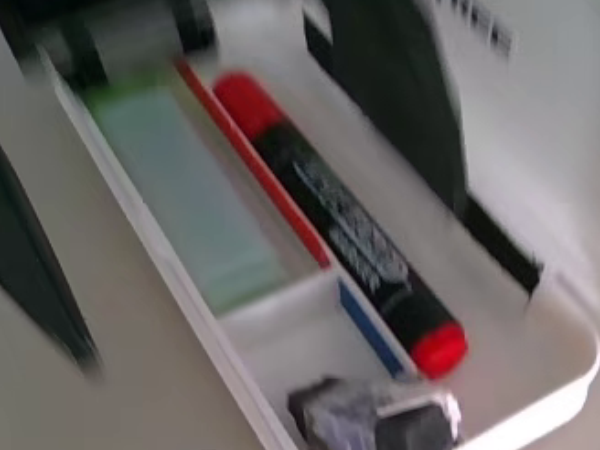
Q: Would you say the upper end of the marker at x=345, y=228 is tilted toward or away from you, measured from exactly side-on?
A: Away
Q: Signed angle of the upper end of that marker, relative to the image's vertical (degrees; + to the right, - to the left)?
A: -37
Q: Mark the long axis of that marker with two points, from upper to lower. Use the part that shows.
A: x=227, y=72 and x=453, y=369
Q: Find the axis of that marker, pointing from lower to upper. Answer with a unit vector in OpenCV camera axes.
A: [-0.48, -0.65, 0.59]
